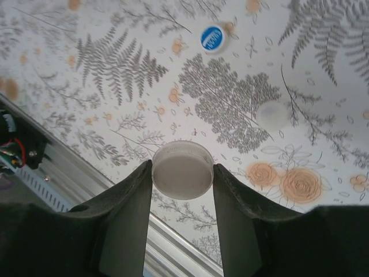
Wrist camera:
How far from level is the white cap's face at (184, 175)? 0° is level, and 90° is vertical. 31°.
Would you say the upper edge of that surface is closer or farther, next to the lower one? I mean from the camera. Closer.
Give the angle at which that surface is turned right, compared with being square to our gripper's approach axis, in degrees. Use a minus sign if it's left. 0
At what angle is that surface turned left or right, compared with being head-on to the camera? Left by 1°.
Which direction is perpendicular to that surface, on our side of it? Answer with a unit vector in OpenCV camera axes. [-0.01, 0.51, -0.86]
